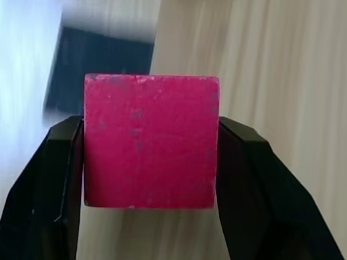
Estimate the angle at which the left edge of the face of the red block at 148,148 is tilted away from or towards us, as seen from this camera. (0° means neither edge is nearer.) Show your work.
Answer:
Normal (right, down, forward): (0.15, 0.11, -0.98)
Result: 5° towards
